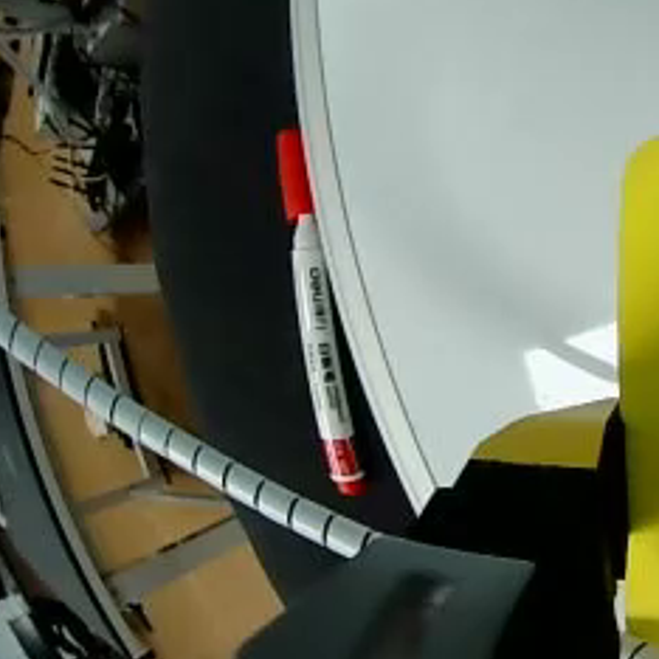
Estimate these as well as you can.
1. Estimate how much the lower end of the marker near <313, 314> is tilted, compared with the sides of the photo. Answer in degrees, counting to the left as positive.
-9
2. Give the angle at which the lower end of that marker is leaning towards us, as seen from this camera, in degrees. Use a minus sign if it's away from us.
-4
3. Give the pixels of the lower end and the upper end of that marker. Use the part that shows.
<355, 494> and <298, 130>
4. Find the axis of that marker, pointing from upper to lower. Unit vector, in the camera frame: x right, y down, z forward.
(0.14, 0.99, 0.09)
